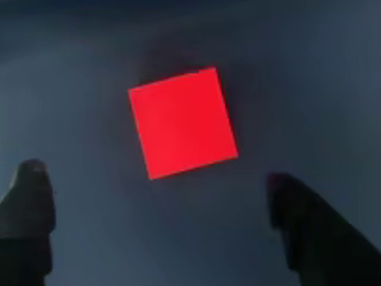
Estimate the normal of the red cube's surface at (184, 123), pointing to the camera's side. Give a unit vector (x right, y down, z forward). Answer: (0.01, 0.12, -0.99)
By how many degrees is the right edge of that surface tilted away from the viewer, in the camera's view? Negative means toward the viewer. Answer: 0
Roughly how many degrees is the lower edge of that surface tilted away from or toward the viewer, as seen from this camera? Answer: 5° away from the viewer
